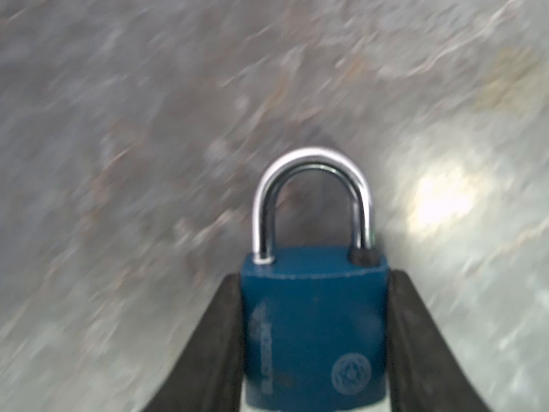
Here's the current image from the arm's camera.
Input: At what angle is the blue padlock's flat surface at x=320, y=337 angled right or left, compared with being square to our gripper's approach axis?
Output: 3 degrees right
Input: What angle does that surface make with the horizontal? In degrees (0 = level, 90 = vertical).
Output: 7 degrees
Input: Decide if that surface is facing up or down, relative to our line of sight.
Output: down
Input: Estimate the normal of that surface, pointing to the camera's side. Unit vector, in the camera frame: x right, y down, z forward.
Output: [-0.03, 0.29, -0.96]
